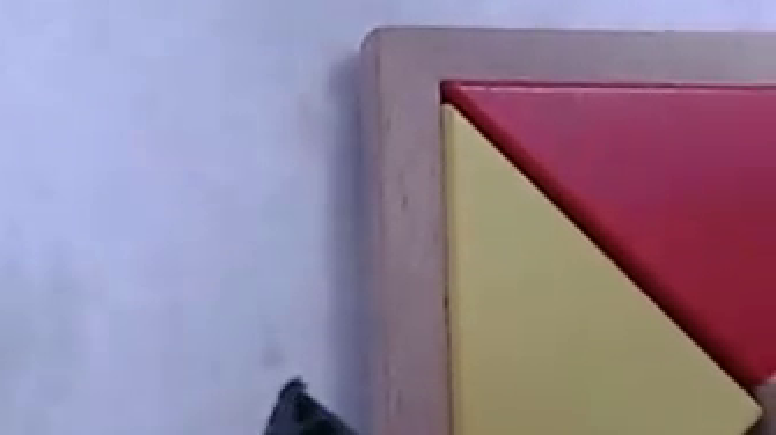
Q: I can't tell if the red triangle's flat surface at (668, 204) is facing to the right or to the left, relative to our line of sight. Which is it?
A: Right.
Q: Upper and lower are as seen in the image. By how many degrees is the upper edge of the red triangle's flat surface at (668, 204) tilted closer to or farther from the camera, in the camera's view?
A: 11 degrees farther.
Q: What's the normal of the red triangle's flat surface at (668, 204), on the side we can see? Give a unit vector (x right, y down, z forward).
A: [0.40, -0.15, -0.90]
